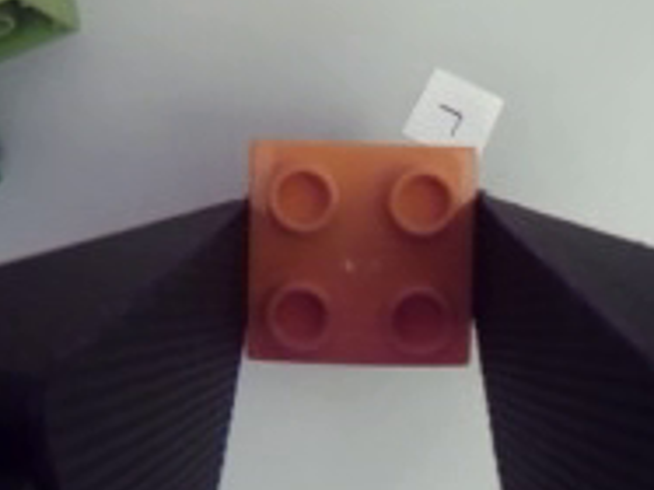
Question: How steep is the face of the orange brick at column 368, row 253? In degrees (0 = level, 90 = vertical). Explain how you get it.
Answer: Normal (right, down, forward): [-0.08, 0.16, -0.98]
Up: [-0.10, 0.04, -0.99]
Result: 7 degrees

